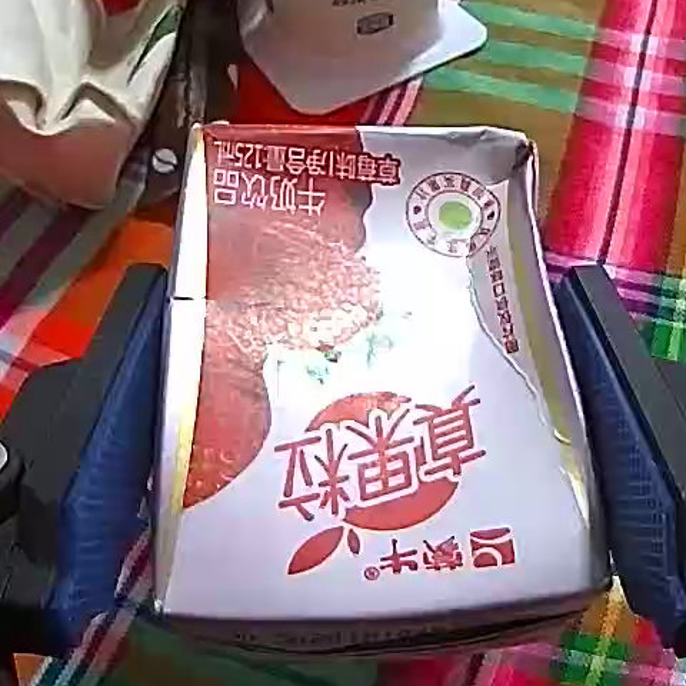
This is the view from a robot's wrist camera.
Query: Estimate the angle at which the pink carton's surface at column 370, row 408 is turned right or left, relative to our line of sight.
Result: Right by 2 deg.
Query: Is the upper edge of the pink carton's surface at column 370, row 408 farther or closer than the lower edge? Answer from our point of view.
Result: Farther.
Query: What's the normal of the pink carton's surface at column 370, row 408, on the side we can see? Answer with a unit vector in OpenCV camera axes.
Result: [0.00, -0.48, -0.88]
